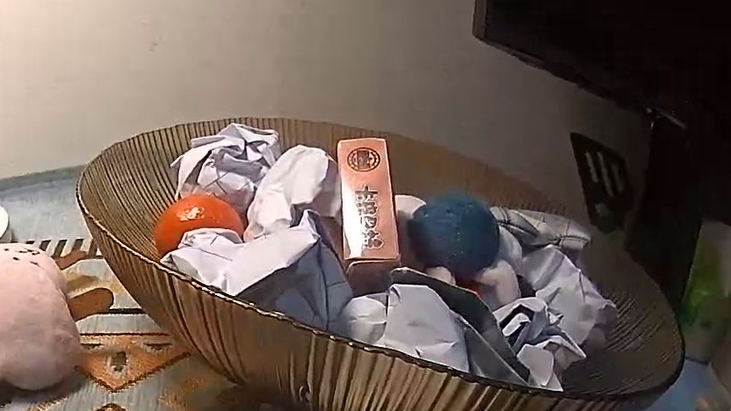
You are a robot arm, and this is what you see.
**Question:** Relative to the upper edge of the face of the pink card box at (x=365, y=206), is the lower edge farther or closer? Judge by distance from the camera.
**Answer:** closer

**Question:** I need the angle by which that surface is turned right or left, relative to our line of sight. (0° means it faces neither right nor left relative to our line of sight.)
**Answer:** left by 10°

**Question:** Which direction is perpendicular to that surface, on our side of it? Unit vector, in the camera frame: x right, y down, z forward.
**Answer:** (-0.15, -0.59, -0.79)

